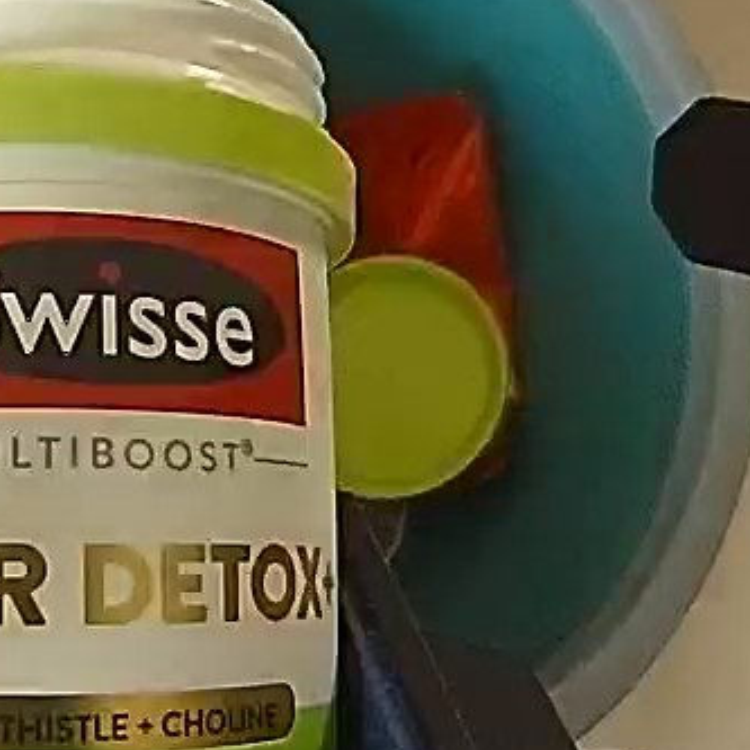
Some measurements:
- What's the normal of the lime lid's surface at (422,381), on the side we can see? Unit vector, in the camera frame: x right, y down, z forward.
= x=0.23, y=0.00, z=-0.97
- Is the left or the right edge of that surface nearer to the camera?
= left
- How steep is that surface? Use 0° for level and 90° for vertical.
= 19 degrees
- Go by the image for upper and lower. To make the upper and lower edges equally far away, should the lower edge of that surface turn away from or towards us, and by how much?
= 0 degrees
